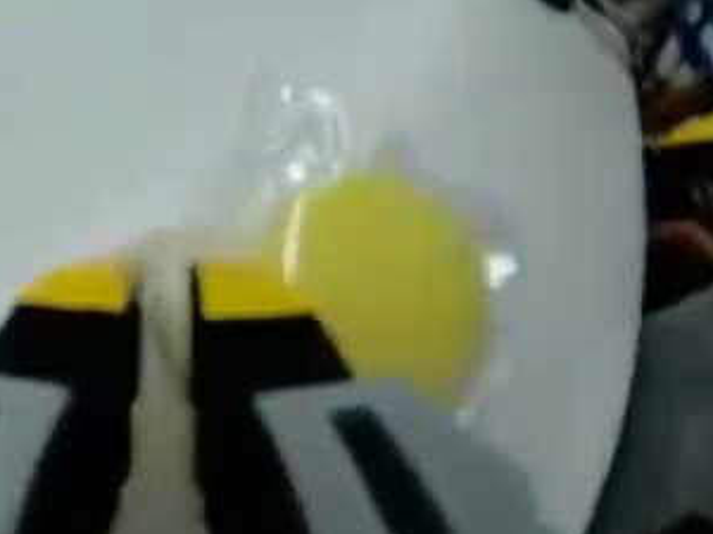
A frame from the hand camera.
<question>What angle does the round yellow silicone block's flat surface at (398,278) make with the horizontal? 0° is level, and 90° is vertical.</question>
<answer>5°</answer>
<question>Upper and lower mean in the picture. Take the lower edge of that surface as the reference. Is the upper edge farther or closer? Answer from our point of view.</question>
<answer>Farther</answer>
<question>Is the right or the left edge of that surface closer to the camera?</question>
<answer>Left</answer>
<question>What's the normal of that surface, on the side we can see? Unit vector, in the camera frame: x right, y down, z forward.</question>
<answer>x=0.44, y=-0.39, z=-0.81</answer>
